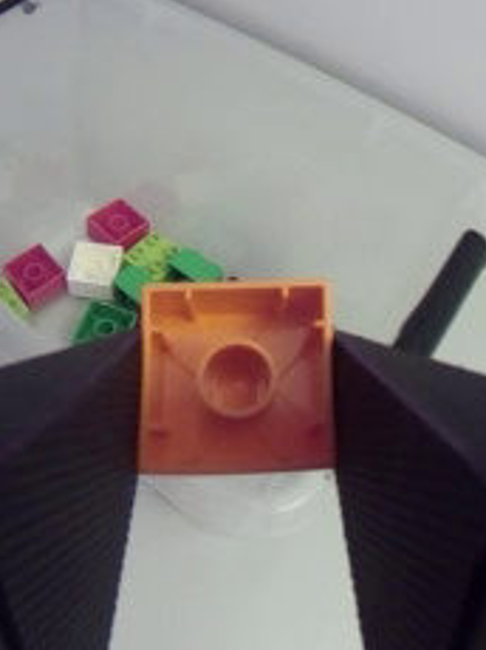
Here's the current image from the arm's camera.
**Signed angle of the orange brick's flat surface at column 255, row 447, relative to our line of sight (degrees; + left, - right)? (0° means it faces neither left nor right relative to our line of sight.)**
-1

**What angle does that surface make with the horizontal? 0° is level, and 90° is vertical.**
20 degrees

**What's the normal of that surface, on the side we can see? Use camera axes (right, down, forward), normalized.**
[0.00, -0.20, -0.98]

